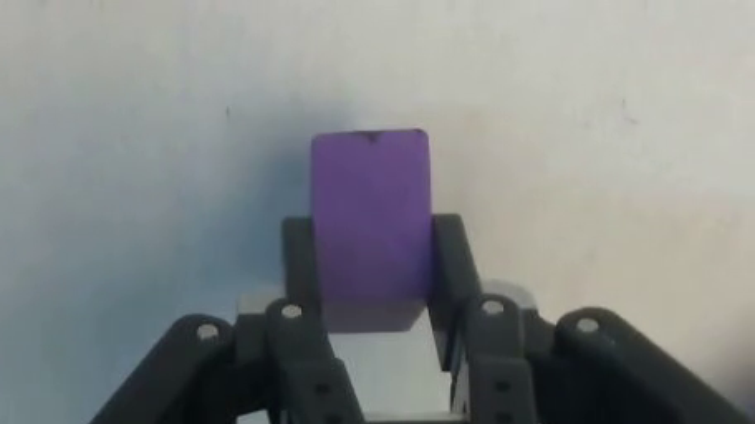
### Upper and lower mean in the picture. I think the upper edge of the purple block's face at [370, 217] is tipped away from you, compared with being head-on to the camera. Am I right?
yep

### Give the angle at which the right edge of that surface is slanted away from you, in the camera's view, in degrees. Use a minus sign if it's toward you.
1

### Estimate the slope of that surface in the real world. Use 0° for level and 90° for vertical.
40°

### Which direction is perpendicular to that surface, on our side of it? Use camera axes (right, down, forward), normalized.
[0.02, -0.22, -0.97]

